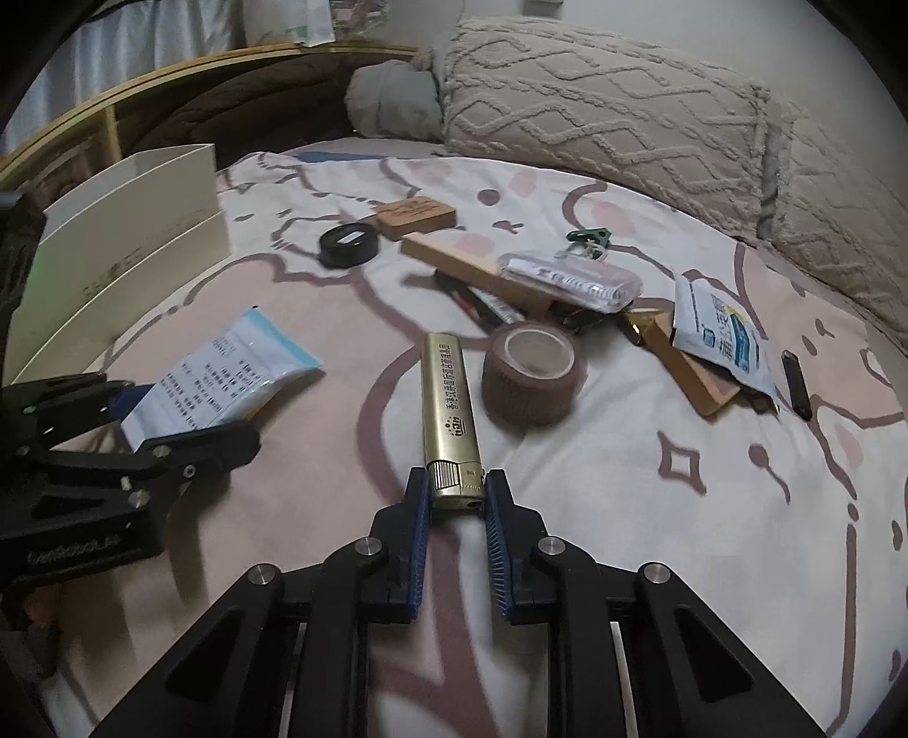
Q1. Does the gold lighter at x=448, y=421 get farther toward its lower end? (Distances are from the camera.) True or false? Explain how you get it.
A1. Ends: lower x=458, y=511; upper x=439, y=331
Axis, upper to lower (right, down, forward): (0.09, 0.69, -0.72)
Result: false

